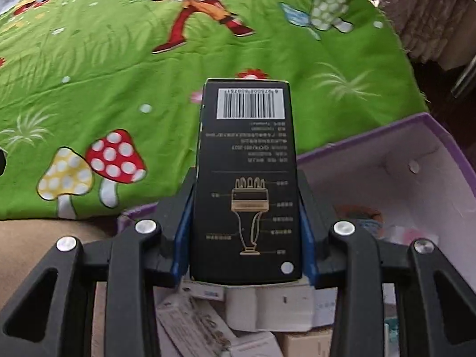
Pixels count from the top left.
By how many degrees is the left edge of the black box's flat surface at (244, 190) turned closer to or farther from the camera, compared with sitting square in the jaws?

0 deg

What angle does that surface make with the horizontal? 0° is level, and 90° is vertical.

4 deg

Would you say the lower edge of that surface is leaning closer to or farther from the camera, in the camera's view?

Closer to the camera

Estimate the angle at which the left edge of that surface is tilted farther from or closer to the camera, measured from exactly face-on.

0 deg

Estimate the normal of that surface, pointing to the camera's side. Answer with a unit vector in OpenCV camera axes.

(-0.03, -0.31, -0.95)

